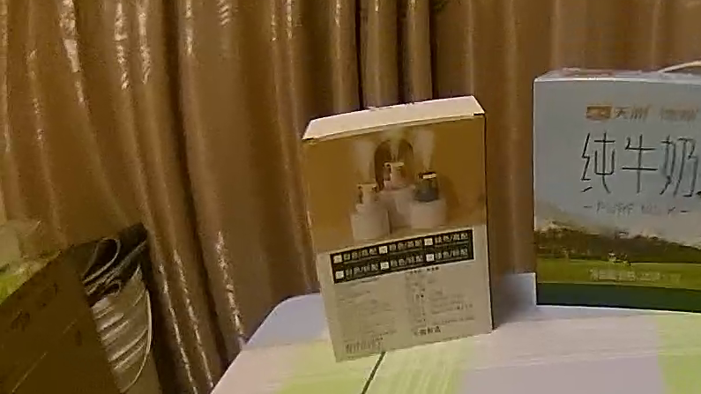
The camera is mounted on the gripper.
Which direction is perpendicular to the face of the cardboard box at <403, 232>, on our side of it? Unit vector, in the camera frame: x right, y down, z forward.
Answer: (-0.06, 0.20, -0.98)
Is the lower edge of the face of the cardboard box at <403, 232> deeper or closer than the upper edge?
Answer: Deeper
